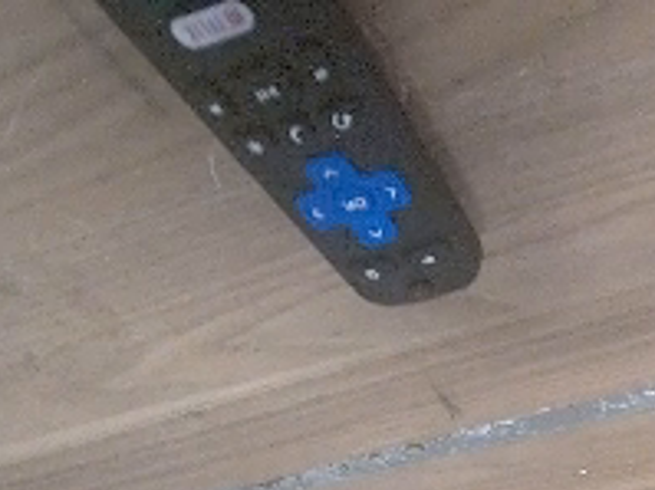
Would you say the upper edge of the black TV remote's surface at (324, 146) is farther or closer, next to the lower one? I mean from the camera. closer
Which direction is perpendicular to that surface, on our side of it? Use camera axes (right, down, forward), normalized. x=-0.05, y=0.79, z=-0.61
